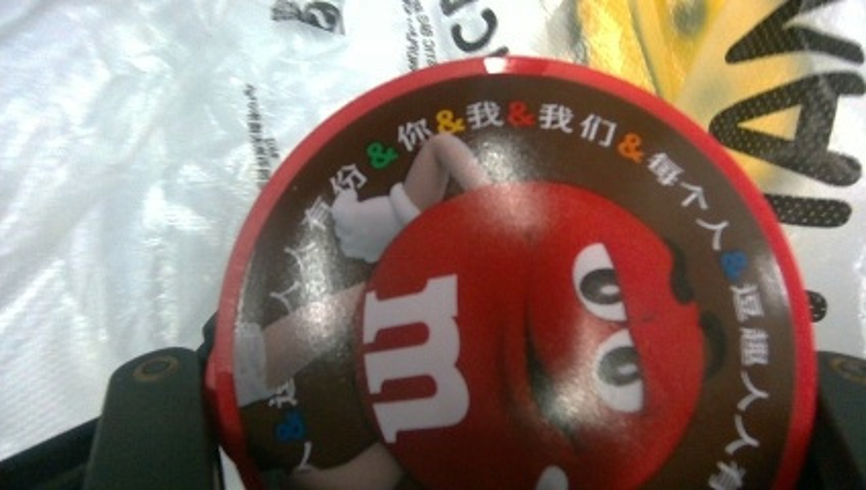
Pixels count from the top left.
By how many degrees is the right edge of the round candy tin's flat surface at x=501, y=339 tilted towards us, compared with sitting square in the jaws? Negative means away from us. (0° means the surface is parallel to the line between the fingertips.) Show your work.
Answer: Normal (right, down, forward): [-0.06, -0.11, -0.99]
Line between the fingertips: [1.00, 0.01, 0.01]
Result: 4
